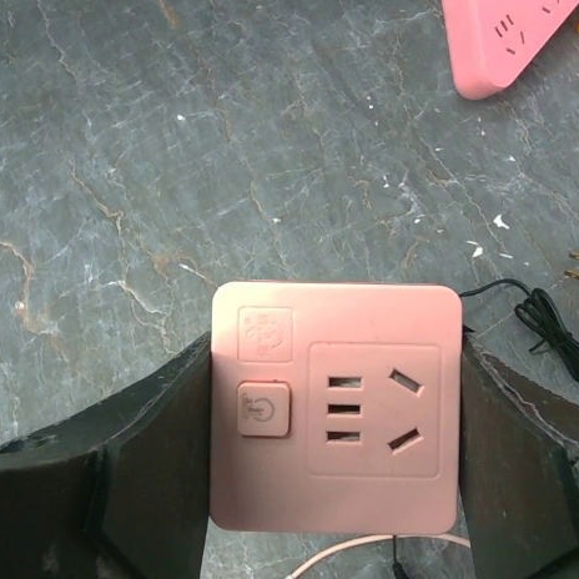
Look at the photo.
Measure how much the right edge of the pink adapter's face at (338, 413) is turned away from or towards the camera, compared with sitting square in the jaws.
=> 1 deg towards
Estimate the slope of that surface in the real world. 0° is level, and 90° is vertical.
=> 12 deg
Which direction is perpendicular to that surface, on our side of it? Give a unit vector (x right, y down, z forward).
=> [-0.11, -0.08, -0.99]
